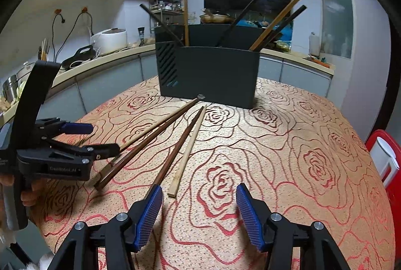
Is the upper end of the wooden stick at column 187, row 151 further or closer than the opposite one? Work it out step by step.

Ends: upper column 205, row 106; lower column 170, row 197
Axis, lower to upper (right, down, forward): [0.20, -0.56, 0.80]
Result: Further

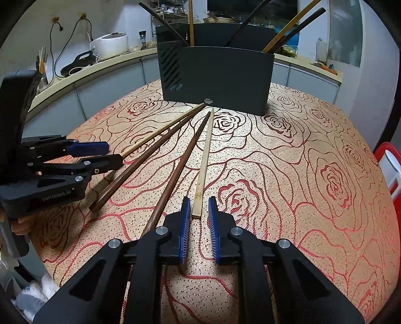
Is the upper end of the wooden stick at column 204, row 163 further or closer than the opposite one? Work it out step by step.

Ends: upper column 213, row 108; lower column 195, row 218
Axis, lower to upper (right, down, forward): [0.13, -0.69, 0.71]
Result: Further

